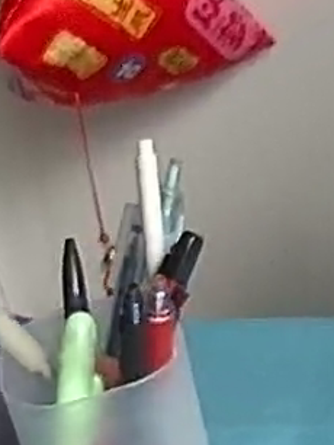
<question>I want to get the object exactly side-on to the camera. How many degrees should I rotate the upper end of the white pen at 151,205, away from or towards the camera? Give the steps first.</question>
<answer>Ends: upper 145,137; lower 157,274
Axis, lower to upper (right, down, forward): [-0.10, -0.99, -0.10]
Result: turn it away from the camera by 4 deg</answer>
